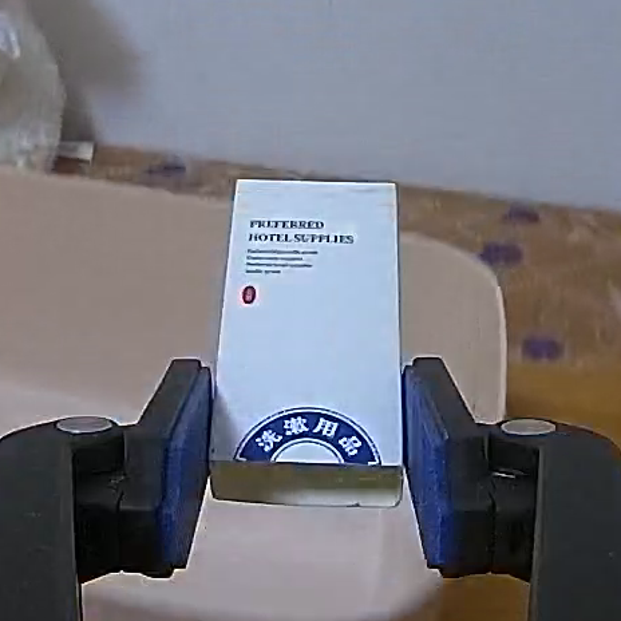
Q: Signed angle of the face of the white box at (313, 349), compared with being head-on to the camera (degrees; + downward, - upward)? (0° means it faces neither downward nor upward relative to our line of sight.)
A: -33
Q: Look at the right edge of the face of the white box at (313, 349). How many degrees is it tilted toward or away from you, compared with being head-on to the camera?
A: Toward by 2°
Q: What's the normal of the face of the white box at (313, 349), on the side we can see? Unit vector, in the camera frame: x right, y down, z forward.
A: (-0.03, -0.57, -0.82)
